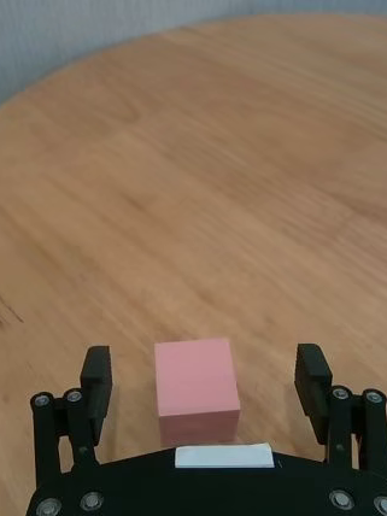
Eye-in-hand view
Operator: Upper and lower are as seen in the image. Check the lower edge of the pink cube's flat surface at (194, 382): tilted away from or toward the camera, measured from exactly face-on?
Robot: toward
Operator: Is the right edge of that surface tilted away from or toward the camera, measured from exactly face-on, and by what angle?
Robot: away by 1°
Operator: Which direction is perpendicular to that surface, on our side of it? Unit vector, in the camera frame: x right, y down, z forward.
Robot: [0.01, -0.63, -0.77]
